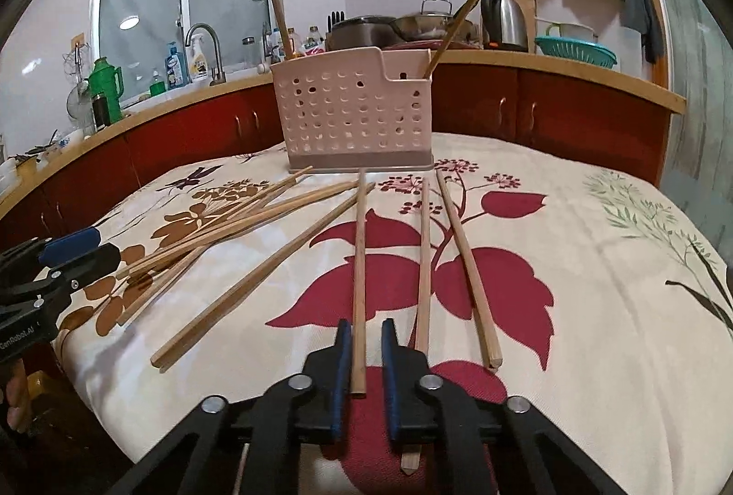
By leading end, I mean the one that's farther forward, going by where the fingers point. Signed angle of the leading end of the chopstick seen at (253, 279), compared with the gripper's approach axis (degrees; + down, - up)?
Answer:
-24
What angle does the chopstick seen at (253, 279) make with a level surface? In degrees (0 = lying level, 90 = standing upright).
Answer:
0 degrees
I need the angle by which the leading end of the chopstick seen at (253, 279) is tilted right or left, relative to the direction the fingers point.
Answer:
right by 32 degrees
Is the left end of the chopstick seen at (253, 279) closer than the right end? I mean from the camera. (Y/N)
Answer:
Y
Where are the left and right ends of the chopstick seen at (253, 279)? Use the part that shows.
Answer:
(155, 368) and (359, 194)
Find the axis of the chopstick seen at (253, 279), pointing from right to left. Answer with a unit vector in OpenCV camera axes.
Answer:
(-0.49, 0.52, -0.70)
